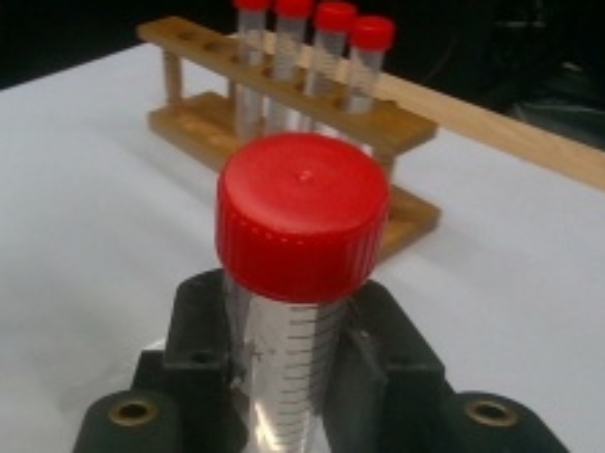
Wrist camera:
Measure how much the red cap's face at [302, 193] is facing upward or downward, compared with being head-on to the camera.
48 degrees upward
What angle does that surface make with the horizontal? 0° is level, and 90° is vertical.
9 degrees
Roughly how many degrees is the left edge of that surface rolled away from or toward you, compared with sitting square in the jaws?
1 degree away from me
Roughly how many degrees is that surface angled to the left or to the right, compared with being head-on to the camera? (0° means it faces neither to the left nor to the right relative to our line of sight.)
8 degrees to the right
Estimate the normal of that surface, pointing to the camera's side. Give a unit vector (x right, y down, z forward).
(0.10, -0.70, -0.71)
